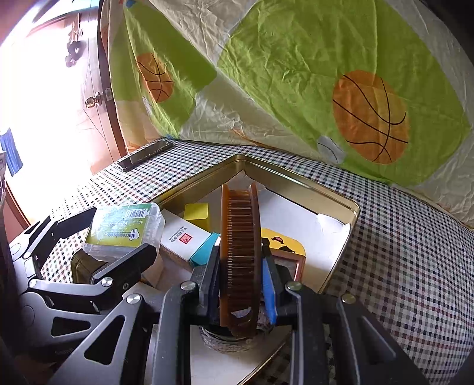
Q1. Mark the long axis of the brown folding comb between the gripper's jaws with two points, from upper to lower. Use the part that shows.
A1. 241,183 and 239,337

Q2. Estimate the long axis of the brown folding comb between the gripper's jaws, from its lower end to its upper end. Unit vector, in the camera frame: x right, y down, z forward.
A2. x=0.02, y=-0.92, z=0.40

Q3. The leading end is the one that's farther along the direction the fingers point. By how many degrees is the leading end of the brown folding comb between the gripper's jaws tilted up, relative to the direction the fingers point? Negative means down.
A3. 55

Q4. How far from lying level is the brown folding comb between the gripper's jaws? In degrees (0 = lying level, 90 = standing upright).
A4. 29°

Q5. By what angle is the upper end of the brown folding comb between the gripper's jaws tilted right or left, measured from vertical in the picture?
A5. 1° right

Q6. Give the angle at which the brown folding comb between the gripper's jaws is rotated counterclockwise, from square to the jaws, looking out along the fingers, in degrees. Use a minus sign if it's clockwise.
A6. -1

